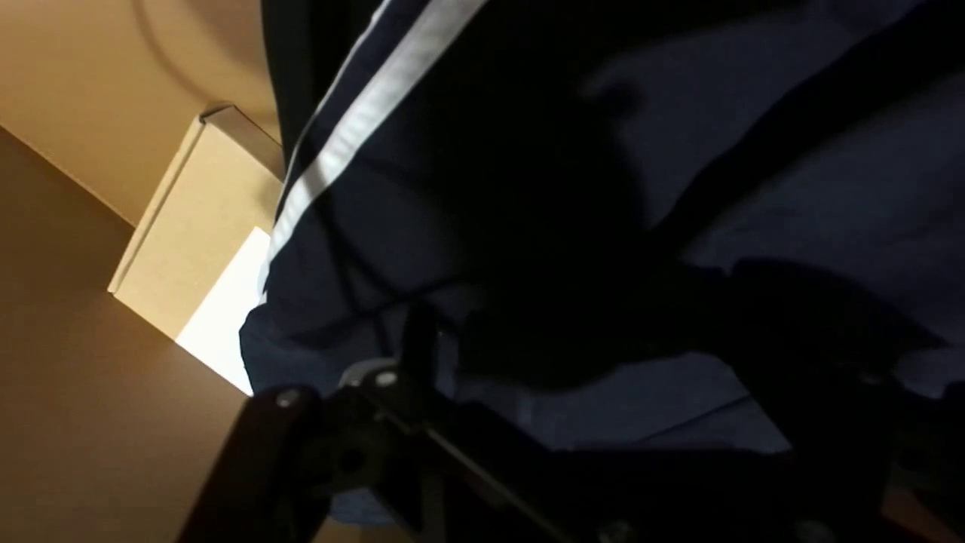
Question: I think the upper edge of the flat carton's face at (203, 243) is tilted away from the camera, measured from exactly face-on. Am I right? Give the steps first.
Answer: Normal (right, down, forward): x=-0.23, y=0.49, z=-0.84
Result: no

